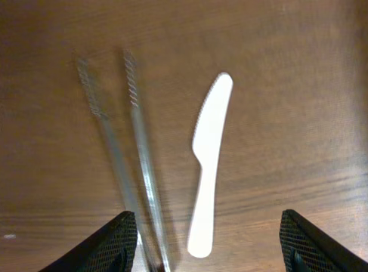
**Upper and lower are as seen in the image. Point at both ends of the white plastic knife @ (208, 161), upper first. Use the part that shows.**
(217, 71) and (198, 257)

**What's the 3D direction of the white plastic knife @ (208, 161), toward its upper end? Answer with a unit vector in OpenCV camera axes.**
[0.07, -0.97, -0.23]

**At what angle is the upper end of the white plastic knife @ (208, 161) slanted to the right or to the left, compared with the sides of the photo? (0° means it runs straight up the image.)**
To the right by 6°

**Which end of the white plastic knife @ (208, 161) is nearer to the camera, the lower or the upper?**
The upper end

